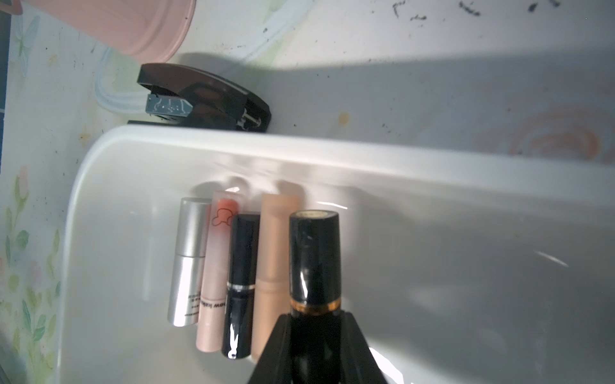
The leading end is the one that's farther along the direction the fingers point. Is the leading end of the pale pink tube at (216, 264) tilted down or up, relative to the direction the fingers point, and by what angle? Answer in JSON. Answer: {"direction": "up", "degrees": 66}
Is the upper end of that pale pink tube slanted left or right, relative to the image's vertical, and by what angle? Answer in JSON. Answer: {"direction": "right", "degrees": 6}
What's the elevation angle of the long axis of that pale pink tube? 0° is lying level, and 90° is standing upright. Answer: 0°
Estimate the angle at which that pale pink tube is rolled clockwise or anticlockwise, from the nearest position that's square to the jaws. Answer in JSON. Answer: {"direction": "clockwise", "degrees": 8}
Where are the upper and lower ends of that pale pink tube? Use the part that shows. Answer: (224, 190) and (207, 352)
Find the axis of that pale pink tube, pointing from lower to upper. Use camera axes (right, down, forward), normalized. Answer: x=0.13, y=-0.99, z=-0.02
